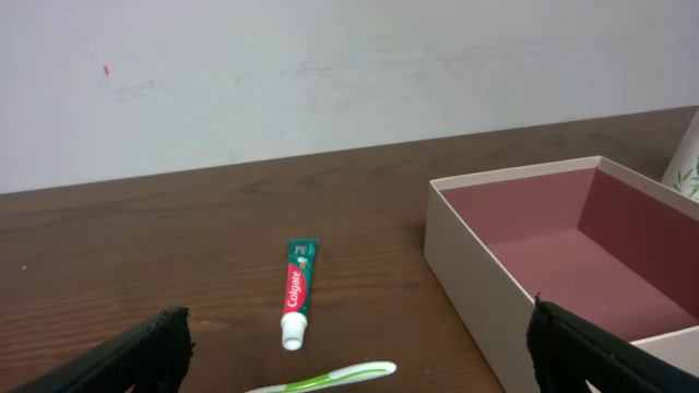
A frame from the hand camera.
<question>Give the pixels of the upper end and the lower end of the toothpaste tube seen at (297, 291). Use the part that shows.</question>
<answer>(302, 237) and (292, 350)</answer>
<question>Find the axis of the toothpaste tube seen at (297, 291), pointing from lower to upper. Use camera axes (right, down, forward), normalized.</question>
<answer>[-0.07, -0.46, 0.88]</answer>
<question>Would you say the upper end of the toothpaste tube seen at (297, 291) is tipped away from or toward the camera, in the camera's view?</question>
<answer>Away from the camera</answer>
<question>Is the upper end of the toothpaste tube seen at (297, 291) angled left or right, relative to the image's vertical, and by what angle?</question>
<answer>Right by 5°</answer>
